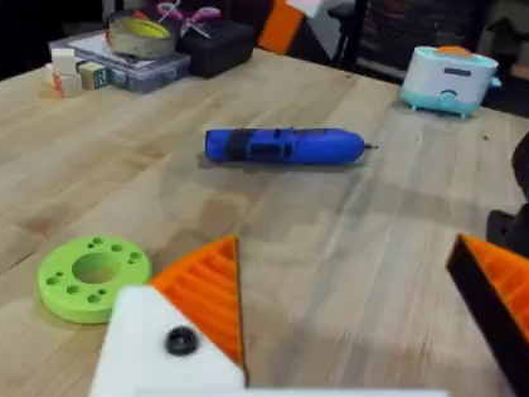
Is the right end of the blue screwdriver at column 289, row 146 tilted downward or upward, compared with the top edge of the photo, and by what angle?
Down by 1 deg.
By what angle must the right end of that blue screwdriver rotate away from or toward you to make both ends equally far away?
Turn it toward me by 13 deg.
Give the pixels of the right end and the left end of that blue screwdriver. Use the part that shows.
column 375, row 148 and column 205, row 144
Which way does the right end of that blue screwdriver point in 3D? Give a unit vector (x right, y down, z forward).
[0.99, 0.01, 0.16]
